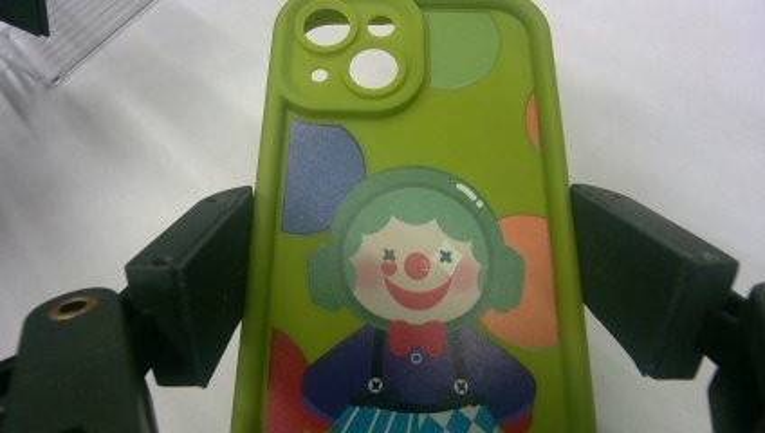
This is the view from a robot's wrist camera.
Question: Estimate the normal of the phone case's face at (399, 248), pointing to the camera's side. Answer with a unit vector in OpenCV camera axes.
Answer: [-0.05, -0.22, -0.97]

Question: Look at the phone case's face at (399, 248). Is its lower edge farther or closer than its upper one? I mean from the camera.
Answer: closer

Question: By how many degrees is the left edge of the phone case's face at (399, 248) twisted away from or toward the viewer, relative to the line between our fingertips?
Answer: away by 3 degrees

